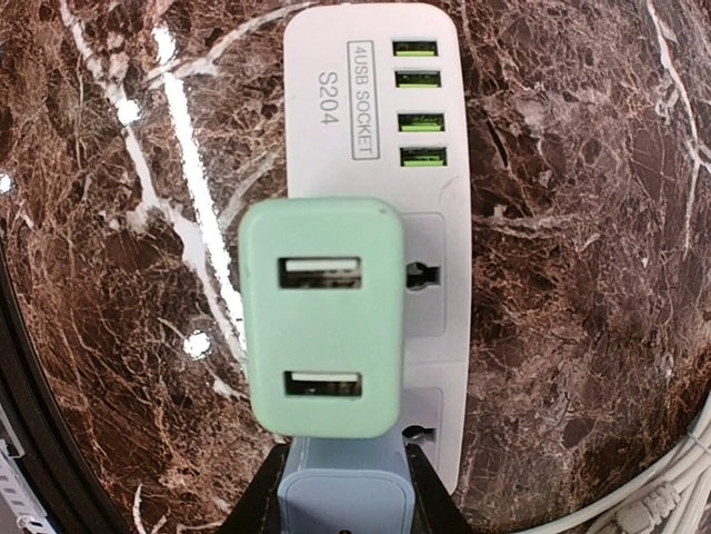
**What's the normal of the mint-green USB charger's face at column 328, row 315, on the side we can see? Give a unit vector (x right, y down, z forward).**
(-0.04, 0.13, -0.99)

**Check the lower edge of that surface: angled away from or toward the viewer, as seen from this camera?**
Away

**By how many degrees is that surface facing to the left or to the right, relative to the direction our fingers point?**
3° left

